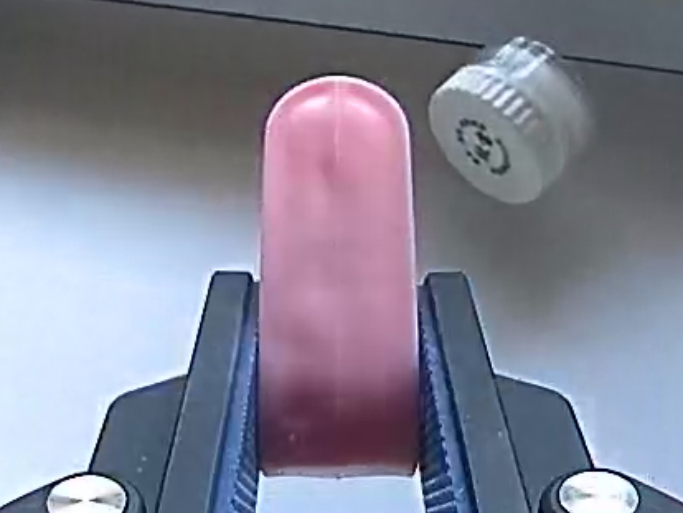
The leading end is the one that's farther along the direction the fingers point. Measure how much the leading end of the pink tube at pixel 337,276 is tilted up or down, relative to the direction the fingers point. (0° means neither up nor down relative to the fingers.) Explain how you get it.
Ends: upper 336,78; lower 338,474
Axis, lower to upper (right, down, forward): (-0.01, -0.96, 0.30)
Fingers: (-0.02, -0.45, 0.89)
Result: 46 degrees up
